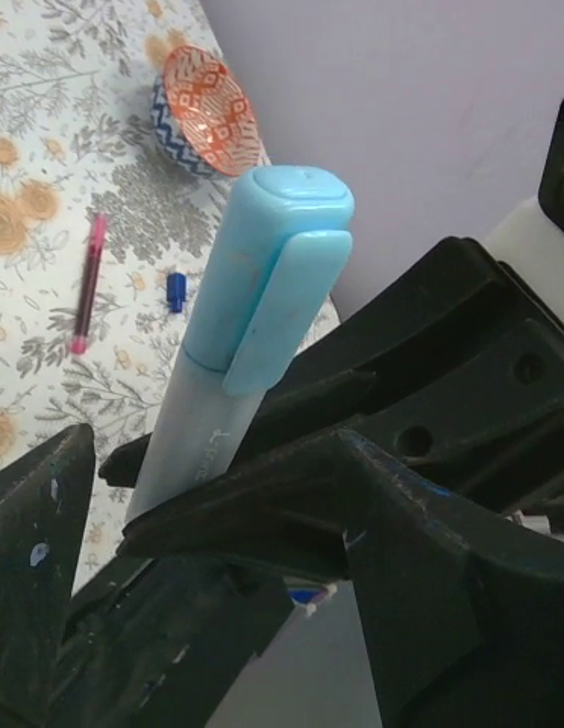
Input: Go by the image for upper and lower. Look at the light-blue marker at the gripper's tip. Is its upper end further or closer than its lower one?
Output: Closer
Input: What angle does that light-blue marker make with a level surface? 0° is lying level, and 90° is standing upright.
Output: 55 degrees
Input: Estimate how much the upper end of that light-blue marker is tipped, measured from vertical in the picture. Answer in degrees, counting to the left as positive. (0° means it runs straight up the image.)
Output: -26
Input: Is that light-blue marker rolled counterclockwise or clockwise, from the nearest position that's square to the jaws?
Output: CW
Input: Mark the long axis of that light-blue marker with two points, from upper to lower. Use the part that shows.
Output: <322, 169> and <145, 527>
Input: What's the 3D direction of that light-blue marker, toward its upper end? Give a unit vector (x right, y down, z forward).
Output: (0.39, -0.66, -0.64)
